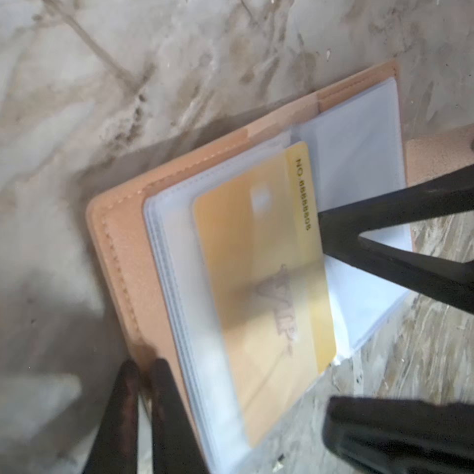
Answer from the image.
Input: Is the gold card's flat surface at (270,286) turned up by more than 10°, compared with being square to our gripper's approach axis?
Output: yes
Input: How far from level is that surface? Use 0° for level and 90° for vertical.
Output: 1°
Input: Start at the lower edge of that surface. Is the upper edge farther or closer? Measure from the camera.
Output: closer
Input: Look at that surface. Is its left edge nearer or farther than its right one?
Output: nearer
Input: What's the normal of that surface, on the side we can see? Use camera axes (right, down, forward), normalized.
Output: [0.70, 0.16, -0.70]
